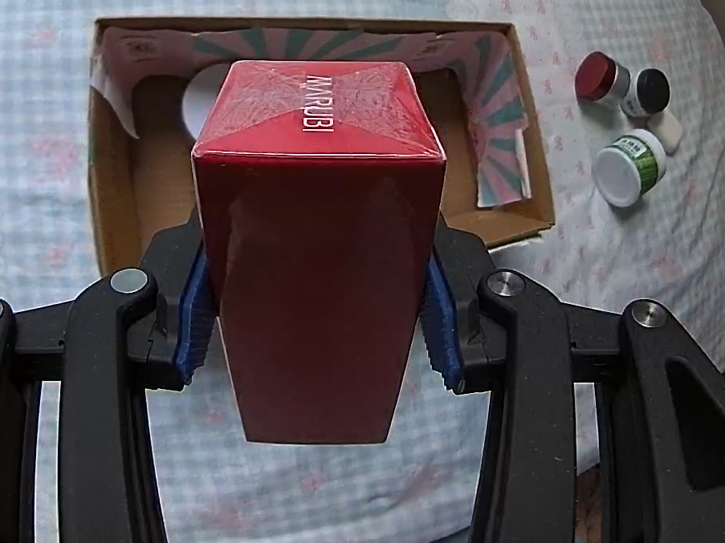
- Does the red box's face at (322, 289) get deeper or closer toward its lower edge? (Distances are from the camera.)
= Deeper
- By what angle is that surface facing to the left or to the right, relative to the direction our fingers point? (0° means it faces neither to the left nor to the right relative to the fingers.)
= 1° to the left
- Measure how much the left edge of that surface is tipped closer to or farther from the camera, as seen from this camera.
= 0°
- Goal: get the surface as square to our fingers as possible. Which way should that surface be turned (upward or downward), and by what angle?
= Turn it 6° upward
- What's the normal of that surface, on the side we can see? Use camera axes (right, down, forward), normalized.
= (0.07, 0.71, -0.70)
